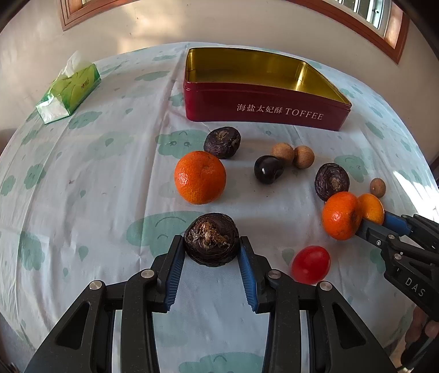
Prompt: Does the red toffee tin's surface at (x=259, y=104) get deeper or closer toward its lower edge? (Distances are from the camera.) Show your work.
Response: Normal (right, down, forward): (0.08, 0.84, -0.54)
Result: deeper

